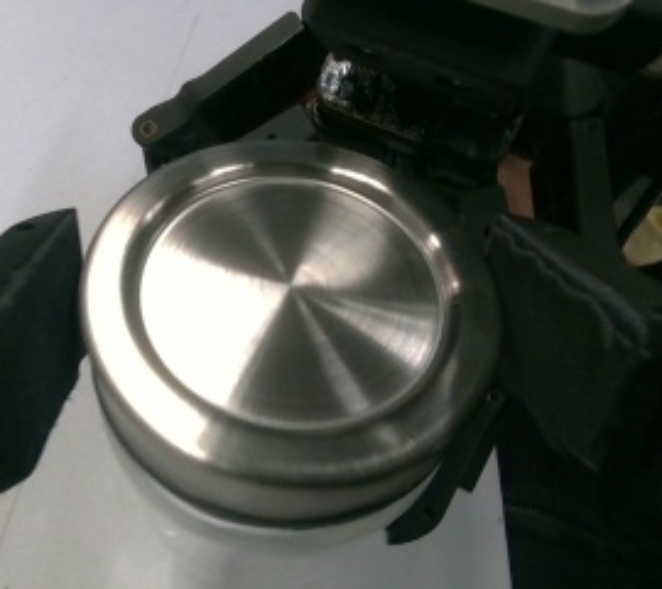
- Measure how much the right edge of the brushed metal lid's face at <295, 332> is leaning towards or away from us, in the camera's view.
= 7 degrees away
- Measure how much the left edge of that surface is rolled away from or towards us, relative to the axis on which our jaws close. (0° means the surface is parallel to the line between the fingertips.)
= 2 degrees towards
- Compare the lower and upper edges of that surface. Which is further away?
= upper
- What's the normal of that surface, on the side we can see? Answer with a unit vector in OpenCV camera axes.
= (0.16, -0.51, -0.85)
